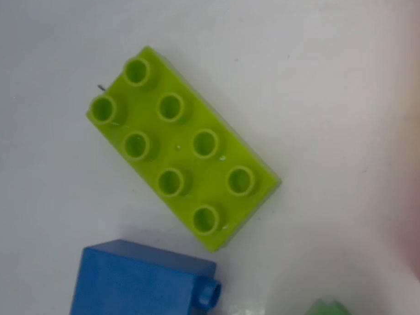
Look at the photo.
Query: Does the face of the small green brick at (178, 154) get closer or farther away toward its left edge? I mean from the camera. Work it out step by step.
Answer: Normal (right, down, forward): (-0.42, -0.08, -0.90)
Result: Farther away
